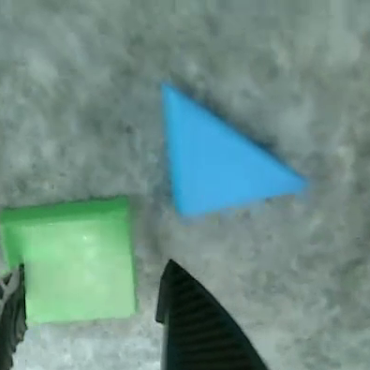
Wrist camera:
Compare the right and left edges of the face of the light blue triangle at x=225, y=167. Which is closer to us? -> Left.
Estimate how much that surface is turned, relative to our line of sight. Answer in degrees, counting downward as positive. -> 24
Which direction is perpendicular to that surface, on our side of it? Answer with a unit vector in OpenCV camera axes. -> [0.32, 0.41, -0.85]
